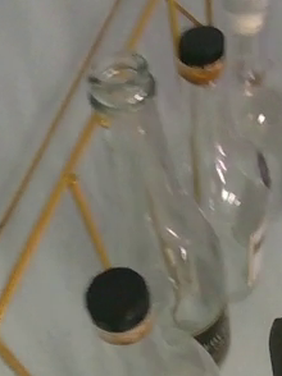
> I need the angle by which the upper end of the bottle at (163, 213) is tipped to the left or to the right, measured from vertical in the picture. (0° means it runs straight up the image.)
21 degrees left
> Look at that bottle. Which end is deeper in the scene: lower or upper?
lower
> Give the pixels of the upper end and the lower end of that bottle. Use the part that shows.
(104, 59) and (221, 363)
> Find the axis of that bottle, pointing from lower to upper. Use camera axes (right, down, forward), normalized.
(-0.30, -0.74, -0.60)
